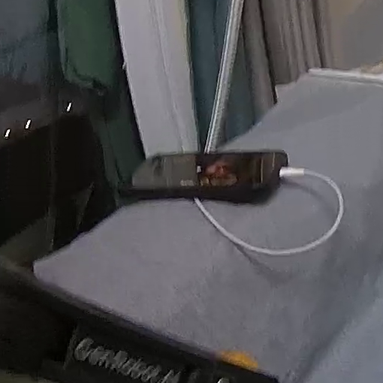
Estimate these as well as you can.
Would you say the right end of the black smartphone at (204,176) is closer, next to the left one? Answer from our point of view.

yes

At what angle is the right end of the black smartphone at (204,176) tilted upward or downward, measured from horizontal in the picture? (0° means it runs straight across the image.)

1 degree up

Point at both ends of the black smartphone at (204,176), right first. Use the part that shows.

(287,176) and (122,178)

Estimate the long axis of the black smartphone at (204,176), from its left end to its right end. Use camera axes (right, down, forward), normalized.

[0.88, 0.01, -0.47]

